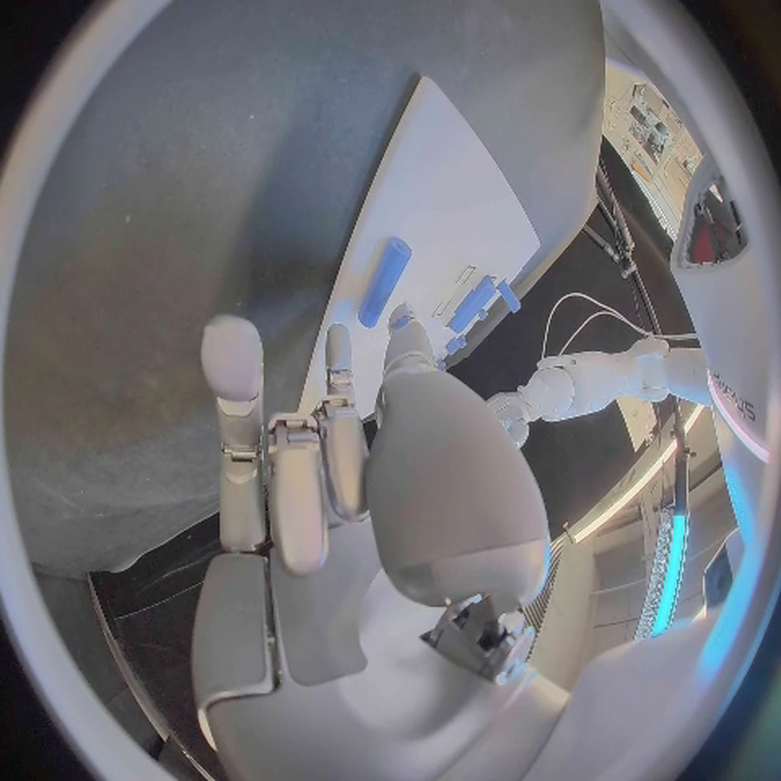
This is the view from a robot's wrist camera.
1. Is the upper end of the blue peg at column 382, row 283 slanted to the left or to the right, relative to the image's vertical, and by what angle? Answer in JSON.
{"direction": "right", "degrees": 24}
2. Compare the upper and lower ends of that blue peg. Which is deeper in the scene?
The lower end
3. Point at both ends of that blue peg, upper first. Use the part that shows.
column 402, row 241 and column 364, row 325
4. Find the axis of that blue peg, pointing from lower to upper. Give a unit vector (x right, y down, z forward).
x=0.44, y=-0.51, z=-0.74
